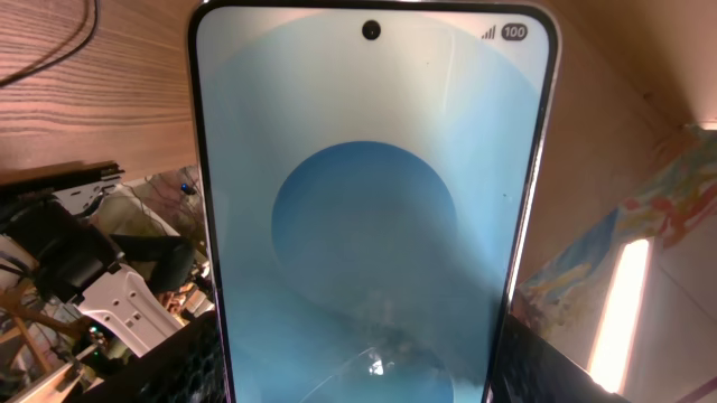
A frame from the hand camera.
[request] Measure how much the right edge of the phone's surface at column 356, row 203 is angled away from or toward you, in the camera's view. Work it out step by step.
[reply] Normal (right, down, forward): [-0.03, 0.31, -0.95]
Result: 2° toward
